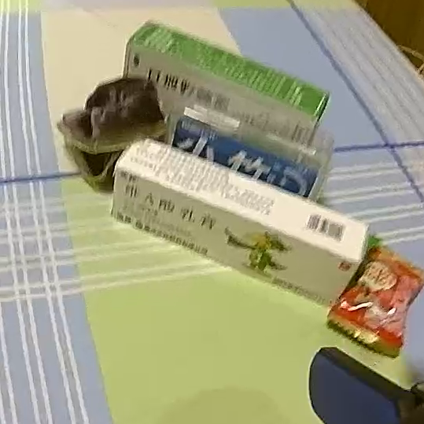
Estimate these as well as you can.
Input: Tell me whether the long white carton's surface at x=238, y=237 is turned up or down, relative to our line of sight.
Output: Down.
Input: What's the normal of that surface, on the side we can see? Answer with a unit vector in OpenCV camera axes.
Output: x=-0.32, y=0.62, z=-0.71
